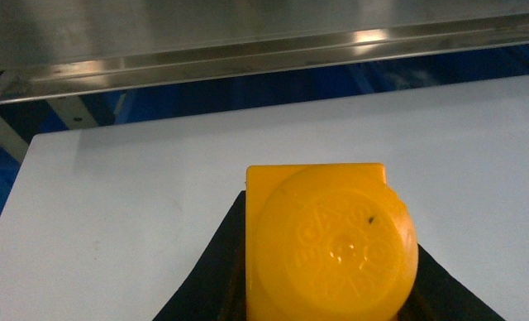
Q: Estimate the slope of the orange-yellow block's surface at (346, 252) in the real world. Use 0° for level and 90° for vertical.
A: 17°
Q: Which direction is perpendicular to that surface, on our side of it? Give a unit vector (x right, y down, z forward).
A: [0.00, -0.28, -0.96]
